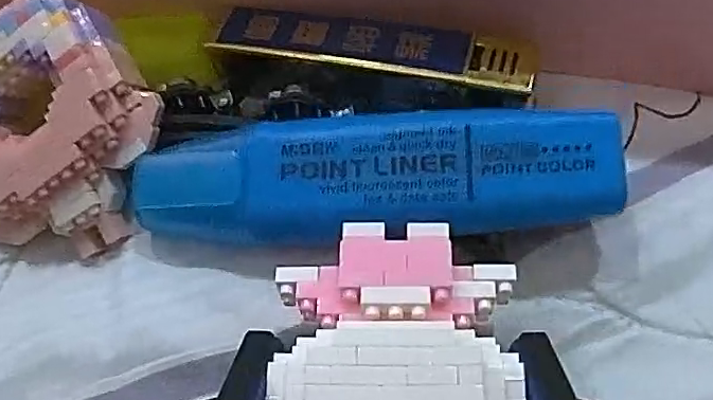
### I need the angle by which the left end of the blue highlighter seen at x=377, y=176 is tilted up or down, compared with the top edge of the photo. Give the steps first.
Ends: left x=128, y=194; right x=626, y=159
Result: Down by 4 degrees

